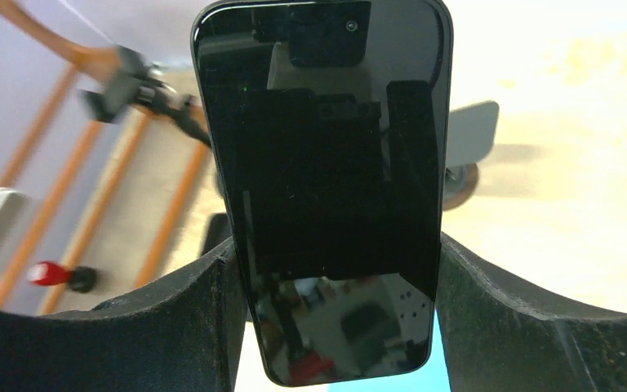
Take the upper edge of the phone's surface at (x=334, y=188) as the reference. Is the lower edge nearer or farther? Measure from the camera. Farther
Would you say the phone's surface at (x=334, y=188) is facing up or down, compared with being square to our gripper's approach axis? Up
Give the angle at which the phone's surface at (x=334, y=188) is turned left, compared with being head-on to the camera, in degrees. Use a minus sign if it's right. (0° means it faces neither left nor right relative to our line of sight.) -3
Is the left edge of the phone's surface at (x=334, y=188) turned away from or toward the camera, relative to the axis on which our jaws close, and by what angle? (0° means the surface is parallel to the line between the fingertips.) Toward the camera by 5°
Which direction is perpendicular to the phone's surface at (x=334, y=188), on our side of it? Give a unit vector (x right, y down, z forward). (-0.01, 0.40, -0.92)
